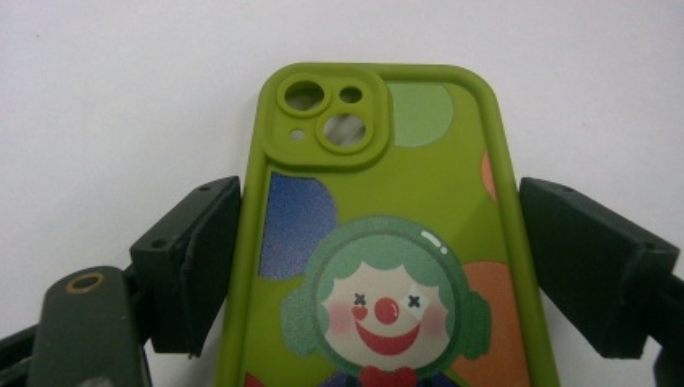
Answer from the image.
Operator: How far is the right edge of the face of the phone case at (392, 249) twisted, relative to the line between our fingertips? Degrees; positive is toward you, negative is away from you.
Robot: 0
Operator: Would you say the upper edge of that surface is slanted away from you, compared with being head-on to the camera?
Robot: Yes.
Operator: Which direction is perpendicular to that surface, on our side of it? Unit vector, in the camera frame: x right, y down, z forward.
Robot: [0.00, -0.43, -0.90]
